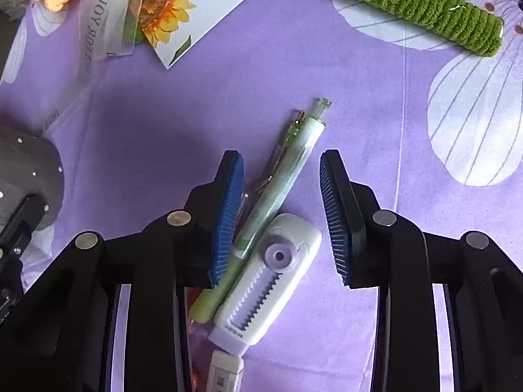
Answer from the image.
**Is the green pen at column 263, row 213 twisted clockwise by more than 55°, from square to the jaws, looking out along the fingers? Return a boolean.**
false

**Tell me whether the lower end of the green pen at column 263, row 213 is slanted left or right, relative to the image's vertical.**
left

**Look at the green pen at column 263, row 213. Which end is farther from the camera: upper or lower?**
the lower end

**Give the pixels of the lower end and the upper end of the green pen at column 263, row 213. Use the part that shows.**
column 199, row 324 and column 322, row 97

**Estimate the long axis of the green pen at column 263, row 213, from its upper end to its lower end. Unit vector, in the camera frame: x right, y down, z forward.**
x=-0.46, y=0.88, z=0.08

